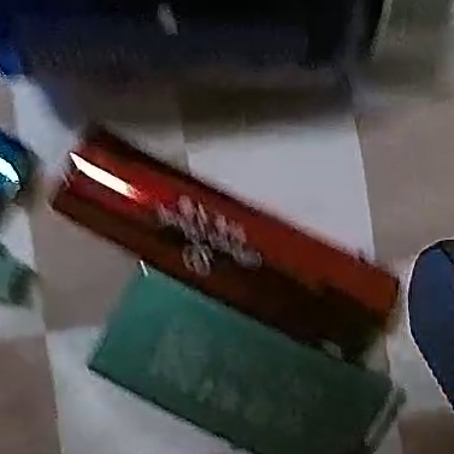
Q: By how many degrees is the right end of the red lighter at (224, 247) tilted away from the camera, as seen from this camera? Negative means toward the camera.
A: 2
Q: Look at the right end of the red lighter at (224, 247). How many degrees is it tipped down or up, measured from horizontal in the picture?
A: 27 degrees down
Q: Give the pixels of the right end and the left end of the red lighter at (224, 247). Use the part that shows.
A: (386, 325) and (63, 163)
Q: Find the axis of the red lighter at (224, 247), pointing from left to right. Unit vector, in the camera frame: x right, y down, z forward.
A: x=0.89, y=0.46, z=0.02
